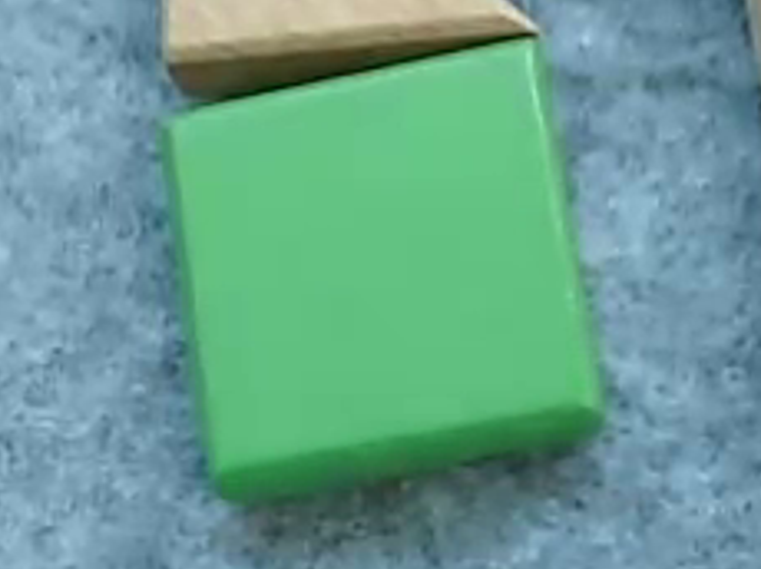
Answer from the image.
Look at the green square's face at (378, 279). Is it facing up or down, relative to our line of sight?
up
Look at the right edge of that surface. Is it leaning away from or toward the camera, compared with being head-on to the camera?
toward the camera
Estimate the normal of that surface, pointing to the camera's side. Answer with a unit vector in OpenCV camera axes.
(-0.14, -0.34, -0.93)
